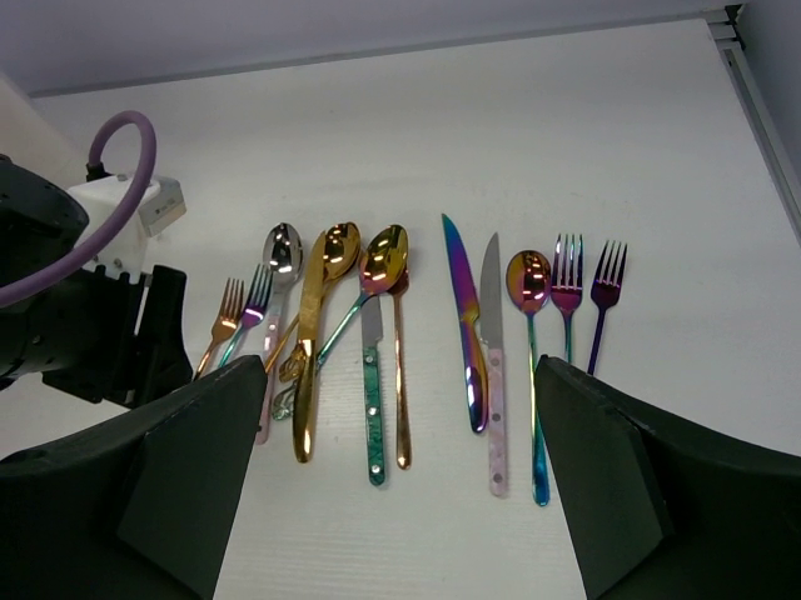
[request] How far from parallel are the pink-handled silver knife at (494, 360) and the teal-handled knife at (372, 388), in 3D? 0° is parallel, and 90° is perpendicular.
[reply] 7°
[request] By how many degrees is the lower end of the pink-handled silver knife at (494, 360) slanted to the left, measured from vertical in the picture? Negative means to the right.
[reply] -3
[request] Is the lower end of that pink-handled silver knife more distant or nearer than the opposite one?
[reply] nearer
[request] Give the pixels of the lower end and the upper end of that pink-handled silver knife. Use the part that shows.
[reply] (499, 495) and (488, 233)
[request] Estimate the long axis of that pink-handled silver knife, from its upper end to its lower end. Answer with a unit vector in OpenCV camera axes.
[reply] x=-0.04, y=0.89, z=-0.46
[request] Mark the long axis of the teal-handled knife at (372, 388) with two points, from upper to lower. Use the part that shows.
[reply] (369, 296) and (376, 485)
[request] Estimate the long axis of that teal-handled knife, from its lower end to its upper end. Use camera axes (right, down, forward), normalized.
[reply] x=-0.06, y=-0.87, z=0.50
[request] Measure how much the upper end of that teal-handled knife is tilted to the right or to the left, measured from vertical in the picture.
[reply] 2° to the left
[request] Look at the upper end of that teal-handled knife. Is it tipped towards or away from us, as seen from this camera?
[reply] away from us
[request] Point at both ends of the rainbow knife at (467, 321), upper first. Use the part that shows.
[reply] (452, 213) and (483, 432)
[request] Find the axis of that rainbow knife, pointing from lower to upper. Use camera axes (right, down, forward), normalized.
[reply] x=-0.06, y=-0.88, z=0.48
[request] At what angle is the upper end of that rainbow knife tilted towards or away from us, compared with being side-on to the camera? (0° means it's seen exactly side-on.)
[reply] 26° away from us
